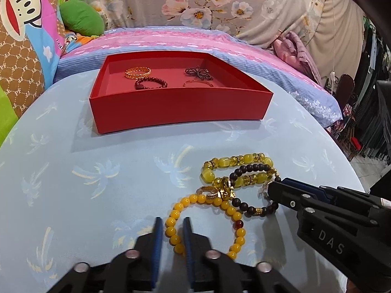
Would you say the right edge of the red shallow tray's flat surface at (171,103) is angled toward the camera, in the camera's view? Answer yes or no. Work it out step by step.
Normal (right, down, forward): [0.33, 0.69, -0.64]
Result: No.

